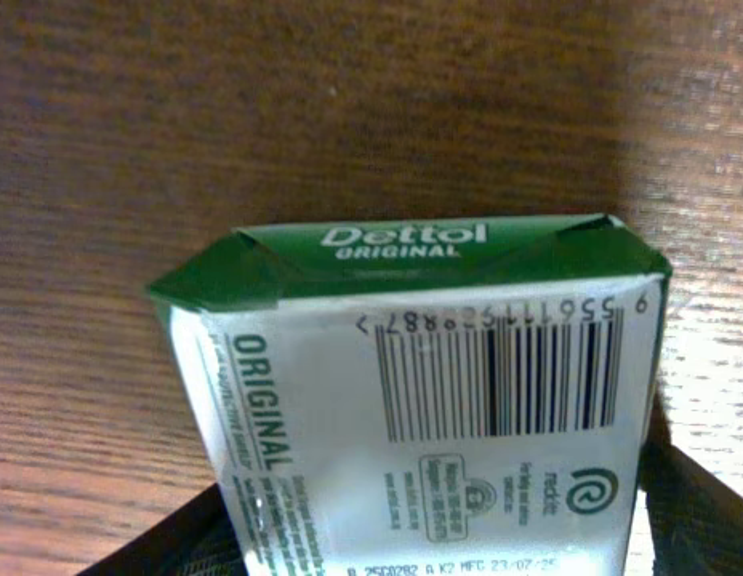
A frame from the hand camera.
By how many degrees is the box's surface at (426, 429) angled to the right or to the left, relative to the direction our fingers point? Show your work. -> Normal (right, down, forward): (-0.10, 0.40, -0.91)
Fingers: (0.15, -0.42, 0.90)
Result: Right by 3 degrees
